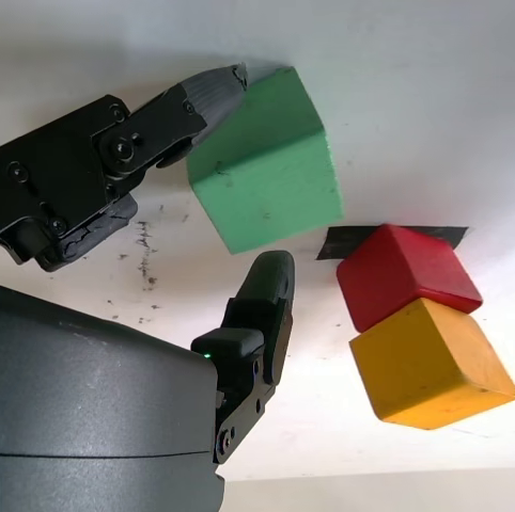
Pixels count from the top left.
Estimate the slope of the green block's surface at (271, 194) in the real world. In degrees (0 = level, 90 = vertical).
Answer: 3°
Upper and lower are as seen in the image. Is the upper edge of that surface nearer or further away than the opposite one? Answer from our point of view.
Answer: nearer
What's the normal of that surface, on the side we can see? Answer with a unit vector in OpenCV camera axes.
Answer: [0.21, 0.72, -0.66]
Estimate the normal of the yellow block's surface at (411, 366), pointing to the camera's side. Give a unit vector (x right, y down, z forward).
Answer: [-0.80, -0.23, -0.56]
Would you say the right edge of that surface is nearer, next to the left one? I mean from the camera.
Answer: yes
